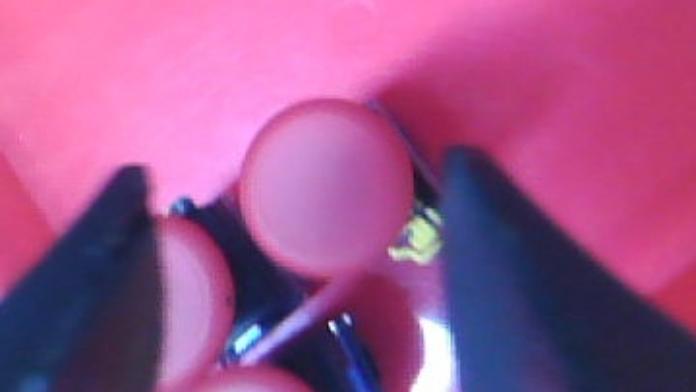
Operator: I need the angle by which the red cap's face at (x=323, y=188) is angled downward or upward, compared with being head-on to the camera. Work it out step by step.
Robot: Normal (right, down, forward): [-0.14, 0.03, -0.99]
Result: down by 1 deg
